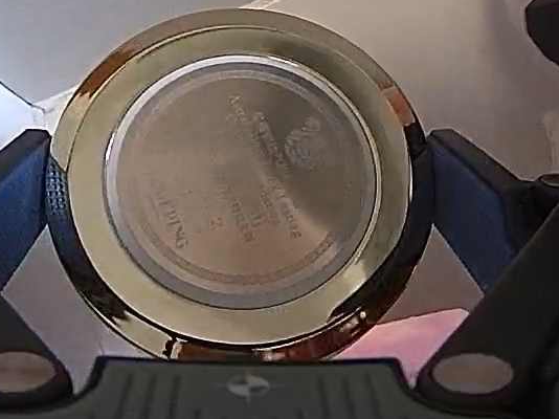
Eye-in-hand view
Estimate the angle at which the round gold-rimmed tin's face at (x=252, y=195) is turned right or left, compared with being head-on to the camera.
right by 1 degree
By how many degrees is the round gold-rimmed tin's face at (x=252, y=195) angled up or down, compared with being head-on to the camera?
up by 5 degrees
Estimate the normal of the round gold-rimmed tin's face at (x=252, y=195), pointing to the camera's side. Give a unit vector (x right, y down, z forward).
[0.05, -0.07, -1.00]
